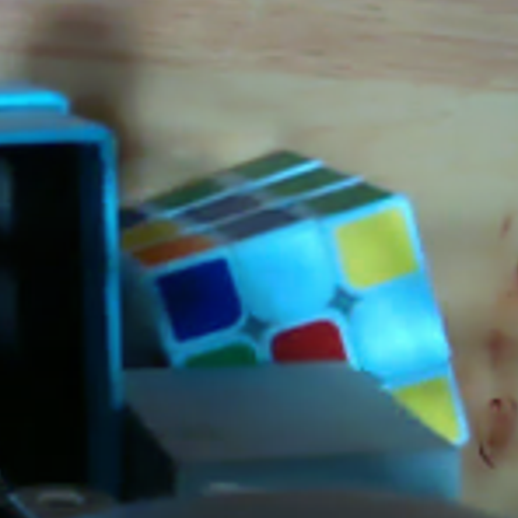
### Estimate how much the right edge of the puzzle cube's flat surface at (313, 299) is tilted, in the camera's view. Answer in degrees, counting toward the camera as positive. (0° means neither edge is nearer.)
-23

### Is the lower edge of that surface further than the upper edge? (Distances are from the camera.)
yes

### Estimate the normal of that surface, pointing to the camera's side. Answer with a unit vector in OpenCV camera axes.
(0.35, 0.19, -0.92)

